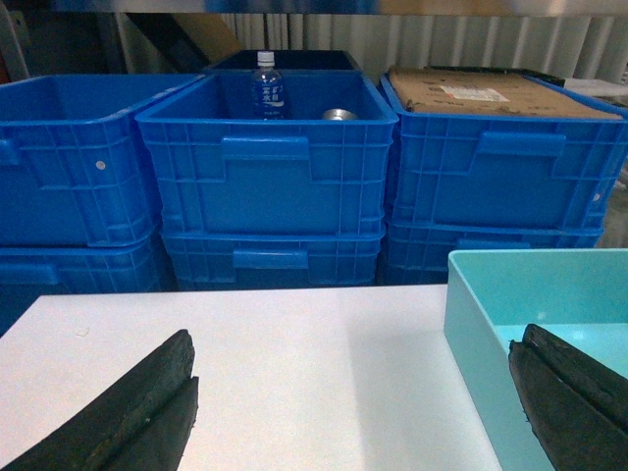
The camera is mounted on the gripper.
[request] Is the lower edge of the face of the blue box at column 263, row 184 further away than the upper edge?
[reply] yes
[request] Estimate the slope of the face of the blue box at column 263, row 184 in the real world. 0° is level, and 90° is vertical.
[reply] 89°
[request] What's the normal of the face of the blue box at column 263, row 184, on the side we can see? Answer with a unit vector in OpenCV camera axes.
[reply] x=-0.01, y=0.53, z=-0.85
